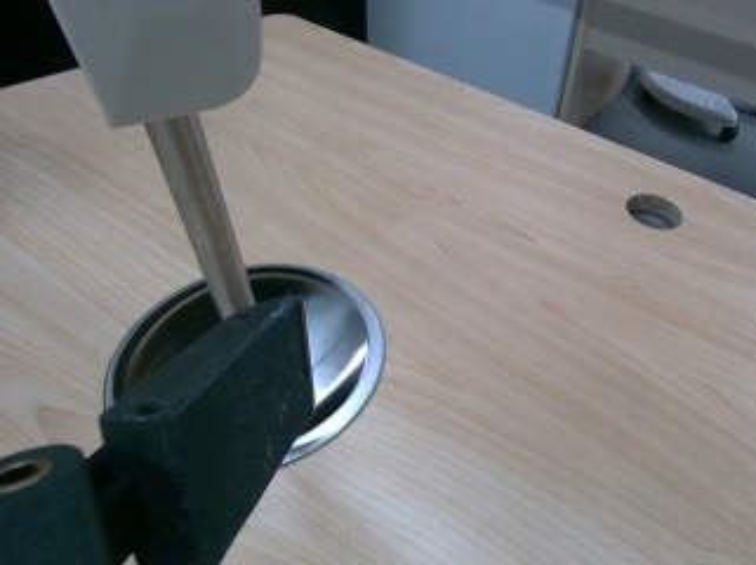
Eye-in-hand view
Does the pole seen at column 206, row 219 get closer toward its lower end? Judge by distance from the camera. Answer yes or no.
No
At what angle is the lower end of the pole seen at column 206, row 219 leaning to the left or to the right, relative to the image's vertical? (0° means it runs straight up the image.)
20° right
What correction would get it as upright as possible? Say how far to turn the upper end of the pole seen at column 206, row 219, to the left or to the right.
0°
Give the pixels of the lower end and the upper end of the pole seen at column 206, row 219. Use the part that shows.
column 239, row 312 and column 169, row 118
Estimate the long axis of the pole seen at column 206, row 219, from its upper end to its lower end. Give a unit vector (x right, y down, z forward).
x=0.06, y=0.73, z=0.68
